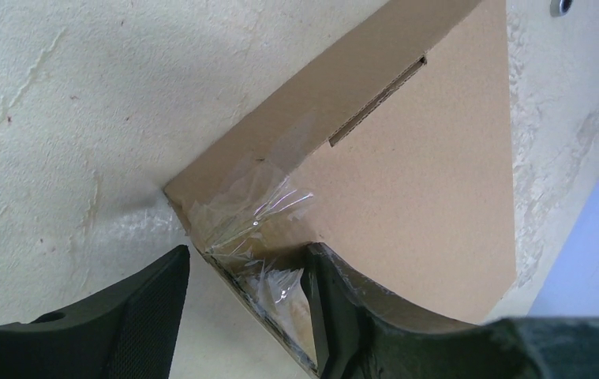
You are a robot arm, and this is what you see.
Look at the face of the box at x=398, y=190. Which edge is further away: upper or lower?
Lower
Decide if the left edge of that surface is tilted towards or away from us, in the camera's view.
Towards
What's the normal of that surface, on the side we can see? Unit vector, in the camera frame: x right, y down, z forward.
(0.57, 0.30, -0.77)
